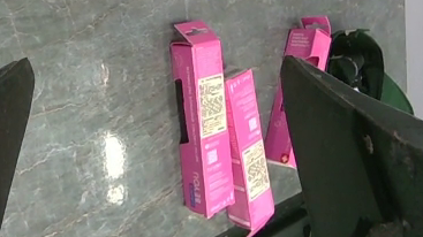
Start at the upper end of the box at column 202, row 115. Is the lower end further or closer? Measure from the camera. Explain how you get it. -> Ends: lower column 211, row 217; upper column 193, row 21
Axis, upper to lower (right, down, forward): [0.08, 0.96, 0.28]
Result: Further
